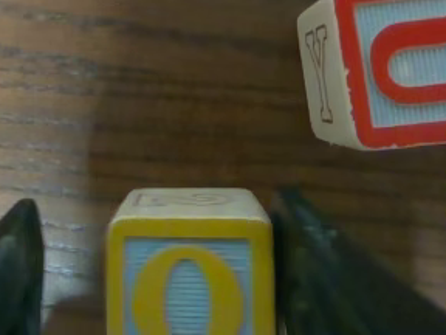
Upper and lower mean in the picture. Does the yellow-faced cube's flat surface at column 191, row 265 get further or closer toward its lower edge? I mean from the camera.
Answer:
further
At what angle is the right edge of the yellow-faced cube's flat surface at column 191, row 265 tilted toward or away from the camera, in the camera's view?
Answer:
0 deg
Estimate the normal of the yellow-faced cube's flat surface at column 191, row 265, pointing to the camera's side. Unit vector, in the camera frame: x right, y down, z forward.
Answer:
[0.06, 0.12, -0.99]
